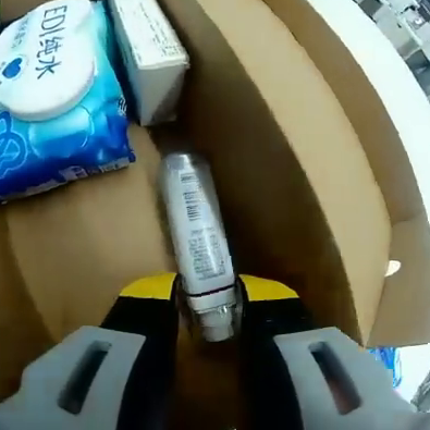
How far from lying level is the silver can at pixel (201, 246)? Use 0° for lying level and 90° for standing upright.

2 degrees

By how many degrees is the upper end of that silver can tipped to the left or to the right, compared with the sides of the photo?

left by 12 degrees

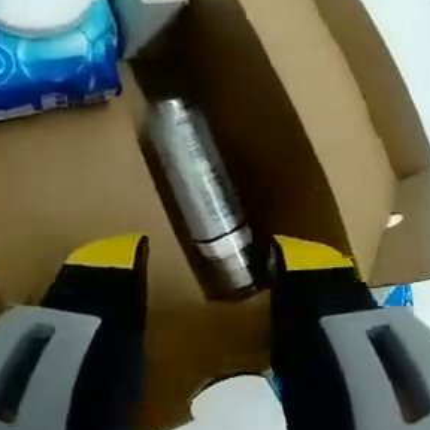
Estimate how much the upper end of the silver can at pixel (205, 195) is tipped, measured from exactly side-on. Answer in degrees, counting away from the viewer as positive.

-4

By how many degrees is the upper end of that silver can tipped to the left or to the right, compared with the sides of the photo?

left by 24 degrees

